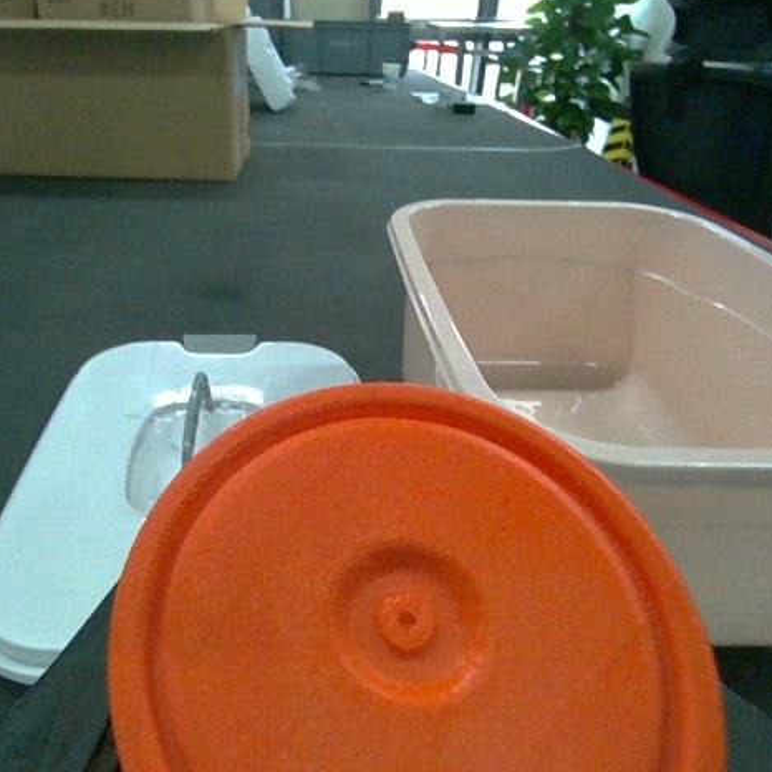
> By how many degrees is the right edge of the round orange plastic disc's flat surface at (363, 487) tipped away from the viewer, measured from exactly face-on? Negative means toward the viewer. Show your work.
Normal (right, down, forward): [0.15, -0.18, -0.97]
Result: 7
